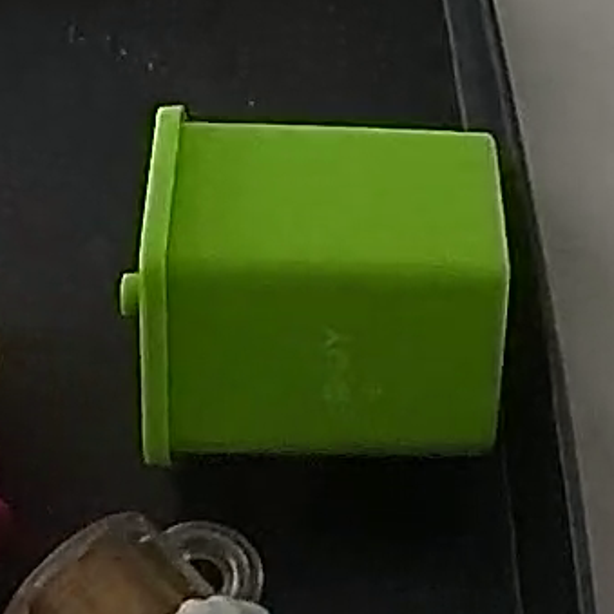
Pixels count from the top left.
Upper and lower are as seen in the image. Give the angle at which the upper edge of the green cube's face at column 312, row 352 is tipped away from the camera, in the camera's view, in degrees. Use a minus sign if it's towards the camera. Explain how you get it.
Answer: Normal (right, down, forward): (0.03, 0.40, -0.92)
Result: -25
